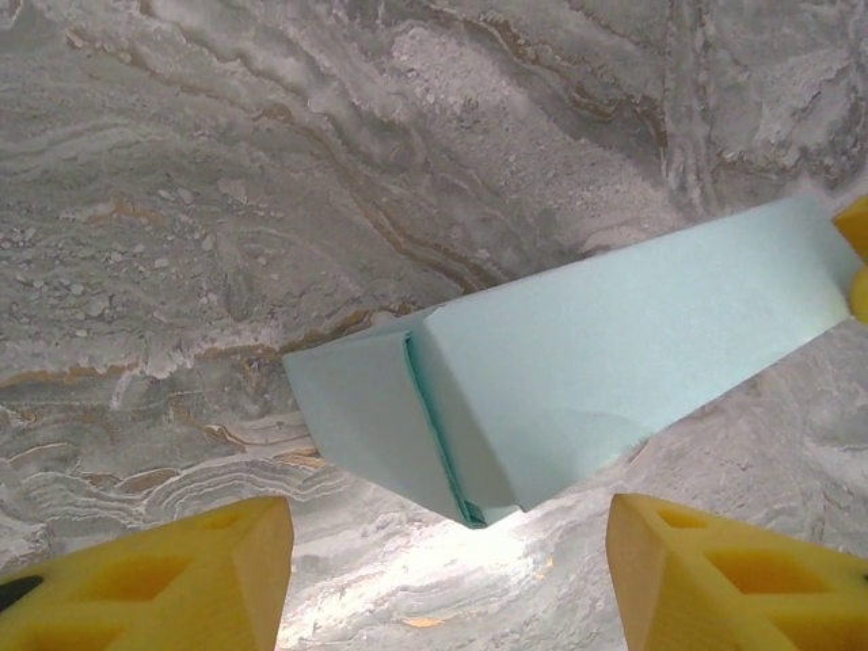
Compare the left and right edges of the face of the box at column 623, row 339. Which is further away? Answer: right
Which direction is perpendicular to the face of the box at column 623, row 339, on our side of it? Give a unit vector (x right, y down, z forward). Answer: x=0.39, y=-0.35, z=-0.85
